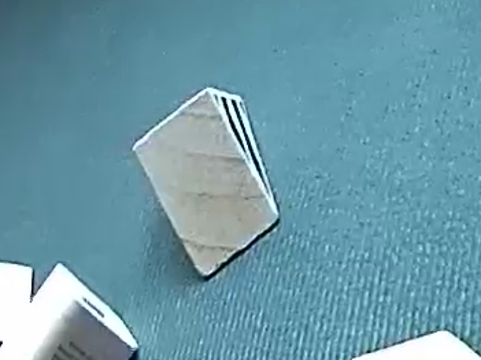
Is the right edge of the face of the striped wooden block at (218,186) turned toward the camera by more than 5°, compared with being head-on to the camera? yes
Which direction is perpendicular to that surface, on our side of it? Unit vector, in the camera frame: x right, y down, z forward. [-0.24, 0.03, -0.97]
